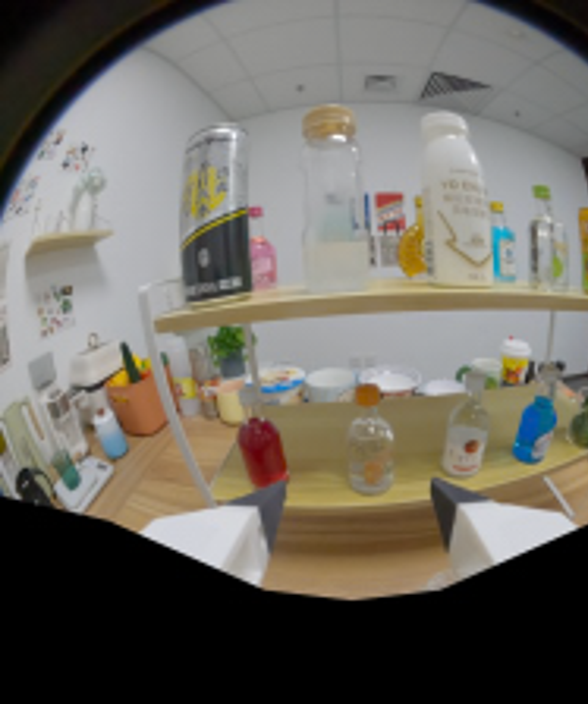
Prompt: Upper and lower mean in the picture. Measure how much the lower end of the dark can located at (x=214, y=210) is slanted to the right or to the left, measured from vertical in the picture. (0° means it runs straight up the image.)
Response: right by 2 deg

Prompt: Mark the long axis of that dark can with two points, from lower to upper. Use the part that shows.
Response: (x=223, y=299) and (x=217, y=126)

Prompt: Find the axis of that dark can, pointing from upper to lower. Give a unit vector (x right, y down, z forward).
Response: x=0.15, y=0.94, z=0.30

